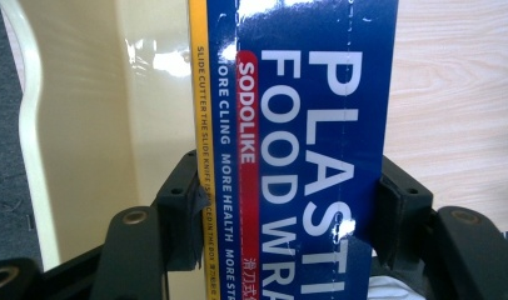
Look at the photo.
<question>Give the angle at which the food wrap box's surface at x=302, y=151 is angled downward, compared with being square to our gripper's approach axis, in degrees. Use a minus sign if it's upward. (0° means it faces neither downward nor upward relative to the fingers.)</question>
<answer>-6</answer>
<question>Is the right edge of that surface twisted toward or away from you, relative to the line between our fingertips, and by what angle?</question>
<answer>away by 4°</answer>
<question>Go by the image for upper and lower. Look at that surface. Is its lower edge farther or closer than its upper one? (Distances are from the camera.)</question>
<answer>farther</answer>
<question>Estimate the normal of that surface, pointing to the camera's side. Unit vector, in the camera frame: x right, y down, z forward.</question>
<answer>x=0.06, y=0.20, z=-0.98</answer>
